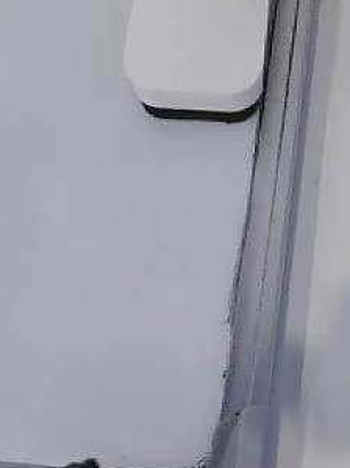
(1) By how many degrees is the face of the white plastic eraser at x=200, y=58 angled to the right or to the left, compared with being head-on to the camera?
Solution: 9 deg left
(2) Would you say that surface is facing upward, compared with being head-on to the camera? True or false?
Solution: True
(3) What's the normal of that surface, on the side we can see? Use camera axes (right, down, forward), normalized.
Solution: x=-0.17, y=-0.44, z=-0.88
